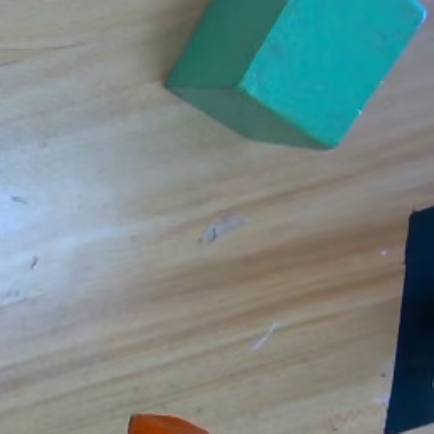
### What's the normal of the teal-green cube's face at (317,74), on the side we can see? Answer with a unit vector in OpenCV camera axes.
(0.52, 0.20, -0.83)

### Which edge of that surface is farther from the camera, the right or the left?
Right

